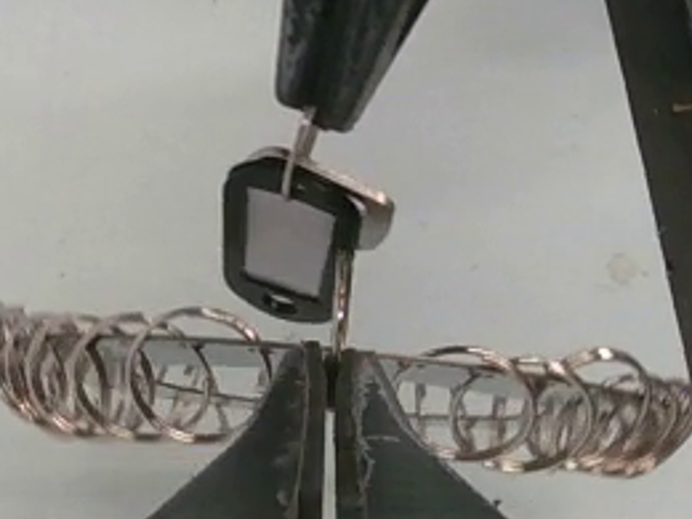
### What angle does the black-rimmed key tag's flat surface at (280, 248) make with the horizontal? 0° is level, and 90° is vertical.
74°.

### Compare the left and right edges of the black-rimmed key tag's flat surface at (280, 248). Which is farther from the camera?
The left edge.

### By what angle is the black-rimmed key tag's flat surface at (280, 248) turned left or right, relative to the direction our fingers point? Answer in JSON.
{"direction": "left", "degrees": 21}

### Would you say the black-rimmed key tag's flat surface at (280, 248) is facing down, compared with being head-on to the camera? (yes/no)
Yes.

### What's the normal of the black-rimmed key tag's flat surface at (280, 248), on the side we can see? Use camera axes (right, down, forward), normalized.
[-0.36, 0.67, -0.65]

